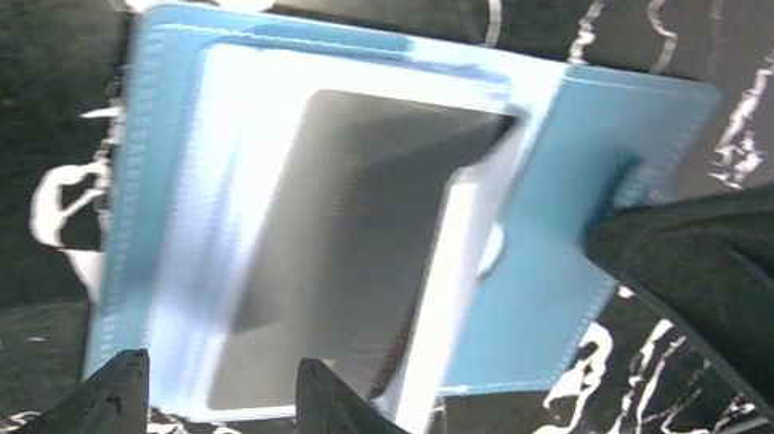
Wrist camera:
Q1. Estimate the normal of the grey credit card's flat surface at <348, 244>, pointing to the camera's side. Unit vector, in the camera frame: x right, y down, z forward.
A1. [0.37, 0.51, -0.78]

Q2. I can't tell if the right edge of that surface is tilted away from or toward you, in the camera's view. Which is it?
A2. away

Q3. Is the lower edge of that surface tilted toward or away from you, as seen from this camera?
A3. away

